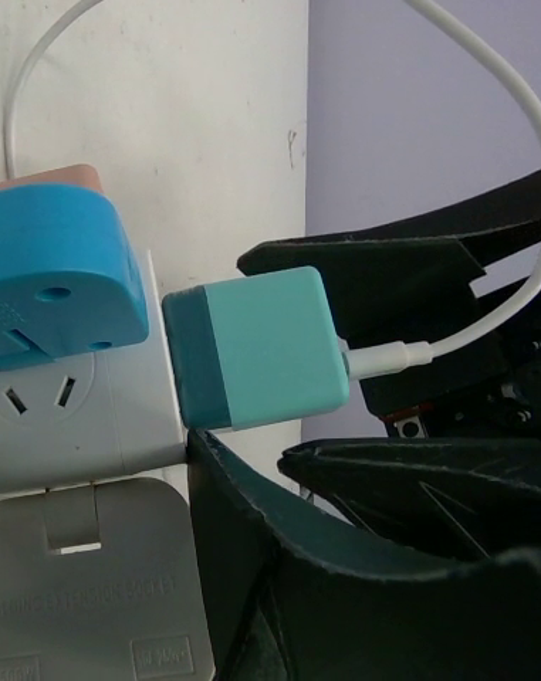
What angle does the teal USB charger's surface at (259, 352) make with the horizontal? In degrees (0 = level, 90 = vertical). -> 67 deg
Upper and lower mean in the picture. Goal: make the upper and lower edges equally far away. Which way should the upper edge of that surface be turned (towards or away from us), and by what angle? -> turn it towards us by 15 deg
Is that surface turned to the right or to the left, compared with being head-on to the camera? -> to the right
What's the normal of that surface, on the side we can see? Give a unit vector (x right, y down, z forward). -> [0.19, -0.27, -0.94]
